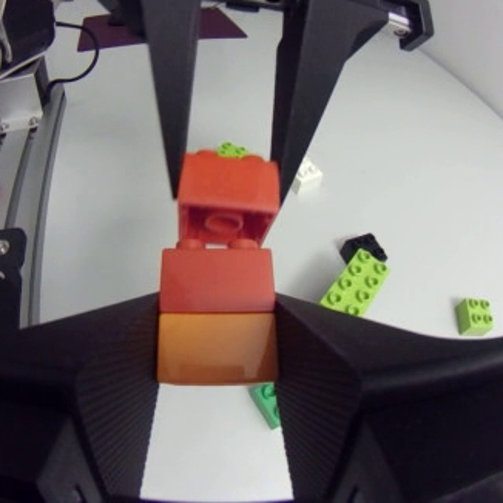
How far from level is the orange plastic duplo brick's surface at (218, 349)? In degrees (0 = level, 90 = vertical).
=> 13 degrees.
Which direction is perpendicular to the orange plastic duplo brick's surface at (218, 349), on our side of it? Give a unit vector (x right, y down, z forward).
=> [0.13, -0.38, -0.92]
